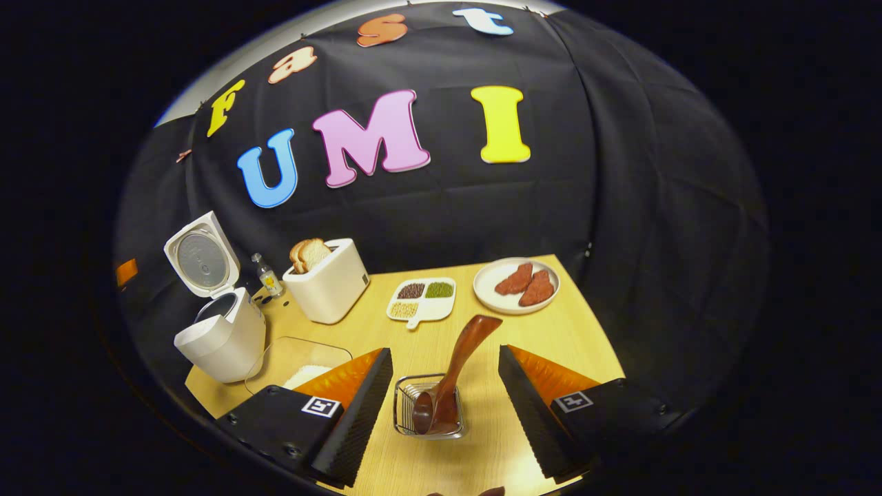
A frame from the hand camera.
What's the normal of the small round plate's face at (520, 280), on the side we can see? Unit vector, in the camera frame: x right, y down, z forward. (-0.29, -0.84, -0.45)
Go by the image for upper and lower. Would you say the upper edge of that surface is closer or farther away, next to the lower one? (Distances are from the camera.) Farther away.
